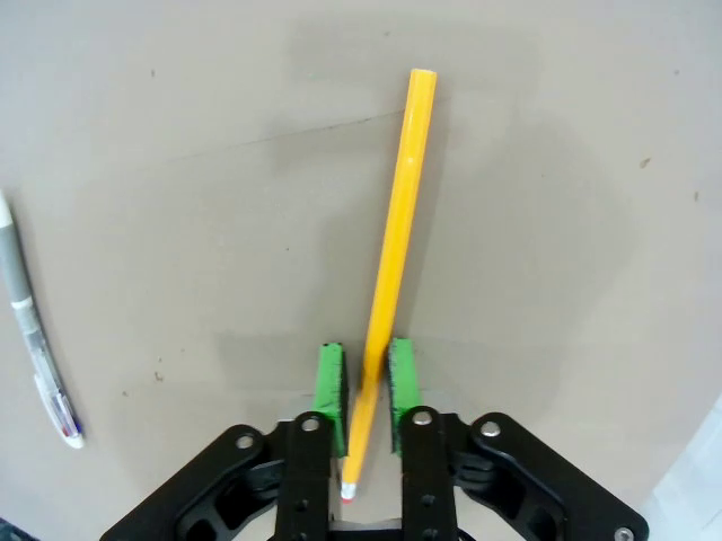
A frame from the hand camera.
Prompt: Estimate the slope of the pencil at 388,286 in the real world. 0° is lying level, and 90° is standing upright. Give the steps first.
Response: Ends: lower 346,501; upper 425,70
Axis, upper to lower (right, down, forward): x=-0.14, y=0.91, z=0.38
Up: x=-0.01, y=0.38, z=-0.93
Result: 1°.

